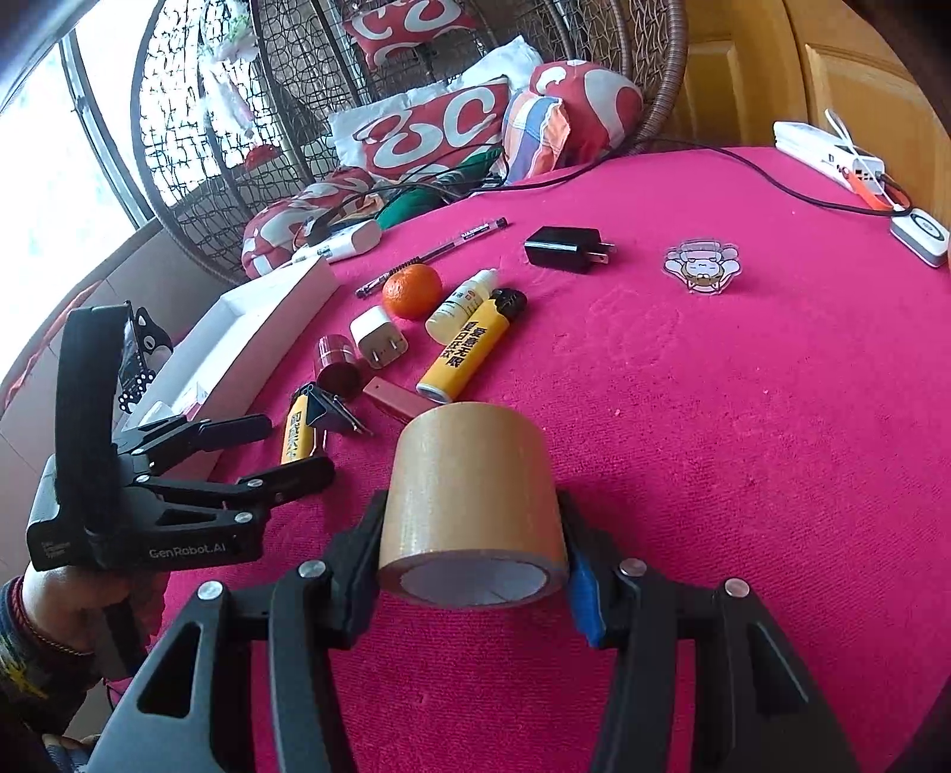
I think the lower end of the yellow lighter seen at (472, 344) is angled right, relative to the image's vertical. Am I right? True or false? false
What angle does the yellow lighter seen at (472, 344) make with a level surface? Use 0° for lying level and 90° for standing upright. 0°
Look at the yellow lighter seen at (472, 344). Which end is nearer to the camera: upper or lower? lower
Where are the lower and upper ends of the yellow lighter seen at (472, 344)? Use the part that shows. (429, 401) and (516, 288)
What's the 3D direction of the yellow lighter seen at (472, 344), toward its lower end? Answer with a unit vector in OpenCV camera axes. (-0.53, 0.75, -0.41)
